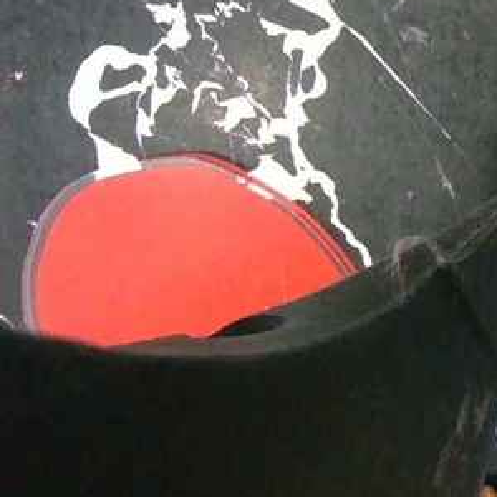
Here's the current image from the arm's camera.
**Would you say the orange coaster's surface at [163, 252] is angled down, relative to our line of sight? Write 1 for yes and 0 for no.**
1

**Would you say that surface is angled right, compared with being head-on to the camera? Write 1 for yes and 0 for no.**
0

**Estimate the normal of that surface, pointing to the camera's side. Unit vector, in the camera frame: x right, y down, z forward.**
[-0.54, 0.35, -0.77]

